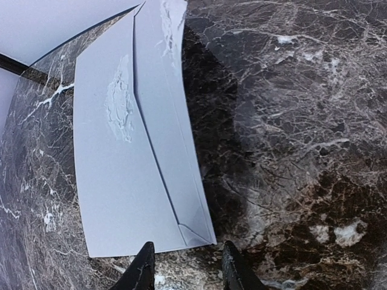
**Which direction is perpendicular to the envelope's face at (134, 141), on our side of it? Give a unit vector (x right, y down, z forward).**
(-0.45, -0.18, -0.87)

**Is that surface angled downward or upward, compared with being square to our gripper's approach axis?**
Upward

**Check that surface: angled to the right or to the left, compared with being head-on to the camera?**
To the left

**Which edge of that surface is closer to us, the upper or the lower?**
The lower edge

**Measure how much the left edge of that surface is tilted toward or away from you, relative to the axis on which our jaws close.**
Away from me by 28 degrees

